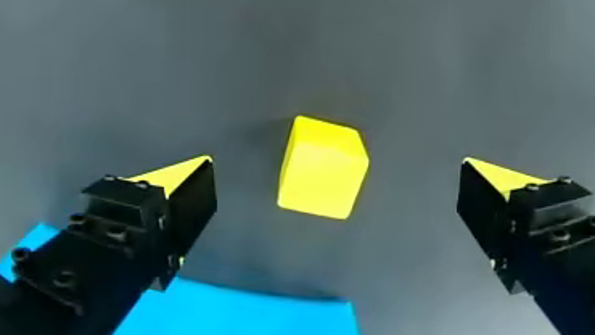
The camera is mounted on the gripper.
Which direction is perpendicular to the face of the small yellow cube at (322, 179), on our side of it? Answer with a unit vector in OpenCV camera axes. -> (0.00, 0.44, -0.90)
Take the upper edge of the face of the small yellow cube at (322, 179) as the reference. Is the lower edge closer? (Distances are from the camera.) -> No
